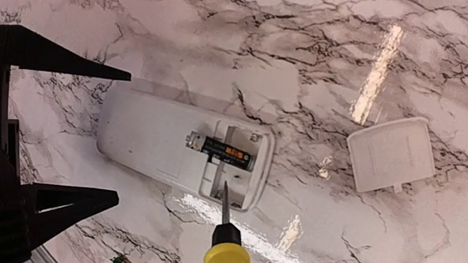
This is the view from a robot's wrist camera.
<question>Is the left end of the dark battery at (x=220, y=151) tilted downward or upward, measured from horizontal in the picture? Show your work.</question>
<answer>Ends: left (x=187, y=137); right (x=254, y=164)
Result: Upward.</answer>
